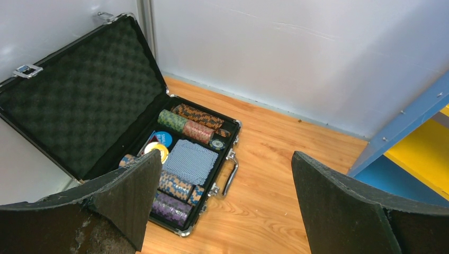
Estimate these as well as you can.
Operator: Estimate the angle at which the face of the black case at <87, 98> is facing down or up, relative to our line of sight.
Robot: 4 degrees down.
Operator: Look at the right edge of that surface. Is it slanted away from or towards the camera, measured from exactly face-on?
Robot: Away.
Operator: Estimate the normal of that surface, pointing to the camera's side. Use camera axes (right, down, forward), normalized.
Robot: x=0.92, y=0.12, z=-0.38
